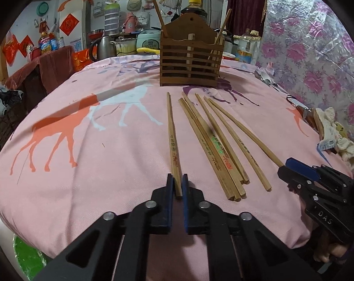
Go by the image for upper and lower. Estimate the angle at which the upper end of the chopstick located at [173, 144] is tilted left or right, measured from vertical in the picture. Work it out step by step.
Ends: upper [167, 92]; lower [179, 196]
Result: Left by 6°
